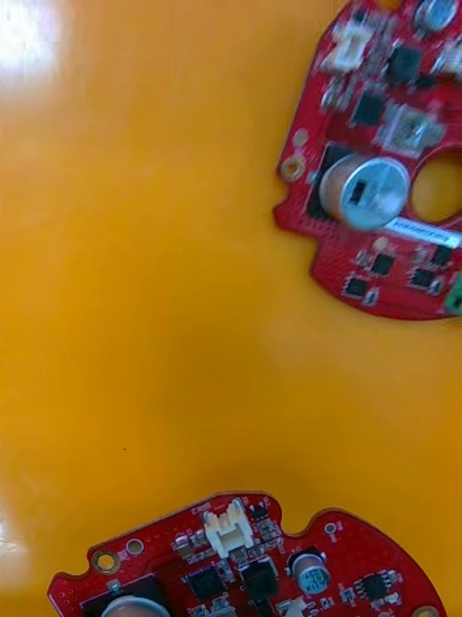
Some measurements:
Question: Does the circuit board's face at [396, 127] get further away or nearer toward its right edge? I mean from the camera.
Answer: further away

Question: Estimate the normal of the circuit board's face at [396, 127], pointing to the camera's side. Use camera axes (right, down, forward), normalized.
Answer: x=0.19, y=0.37, z=-0.91

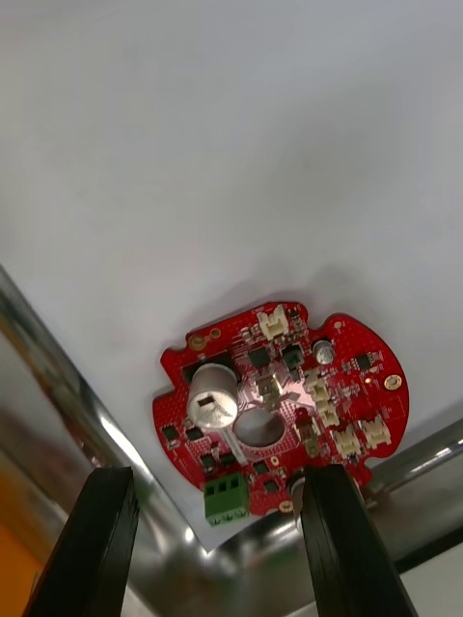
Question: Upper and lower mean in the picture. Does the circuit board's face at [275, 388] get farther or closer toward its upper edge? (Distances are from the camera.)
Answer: closer

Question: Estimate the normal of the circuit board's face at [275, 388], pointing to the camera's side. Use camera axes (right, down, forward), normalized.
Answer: x=0.03, y=0.41, z=-0.91

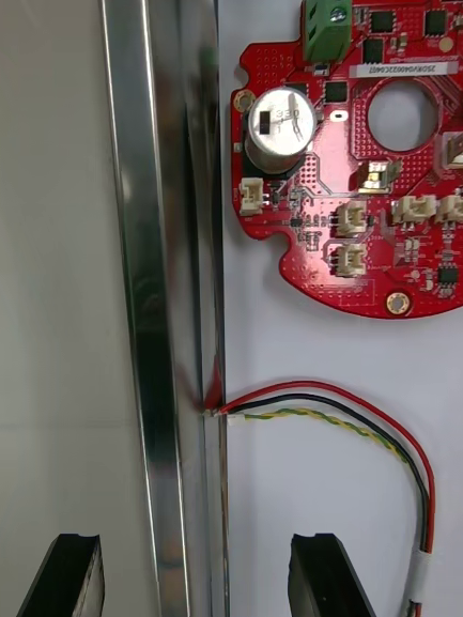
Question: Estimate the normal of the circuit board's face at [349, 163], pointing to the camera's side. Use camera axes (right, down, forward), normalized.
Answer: x=0.03, y=0.02, z=-1.00

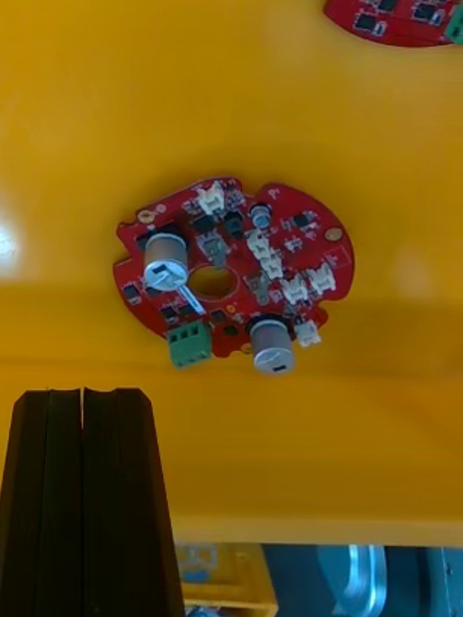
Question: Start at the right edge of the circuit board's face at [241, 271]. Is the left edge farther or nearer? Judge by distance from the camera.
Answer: nearer

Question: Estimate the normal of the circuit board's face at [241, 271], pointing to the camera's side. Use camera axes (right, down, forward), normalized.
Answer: x=0.10, y=0.72, z=-0.68

